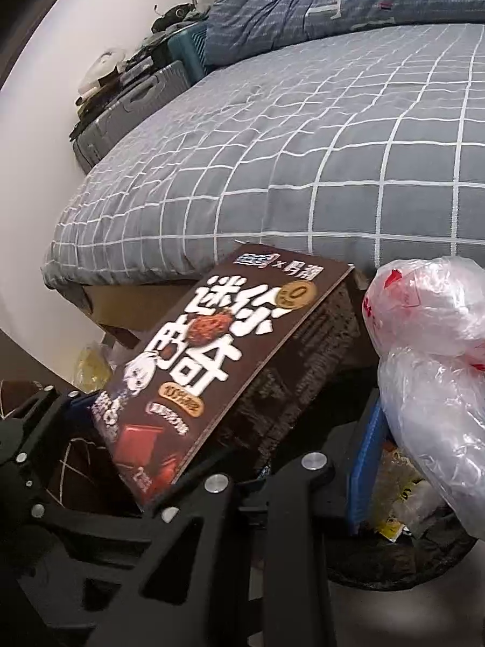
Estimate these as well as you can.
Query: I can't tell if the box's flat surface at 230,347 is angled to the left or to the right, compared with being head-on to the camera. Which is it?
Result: To the left.
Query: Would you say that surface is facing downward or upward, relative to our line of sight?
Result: Upward.
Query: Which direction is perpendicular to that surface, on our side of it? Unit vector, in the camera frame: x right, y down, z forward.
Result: [-0.40, -0.70, -0.59]
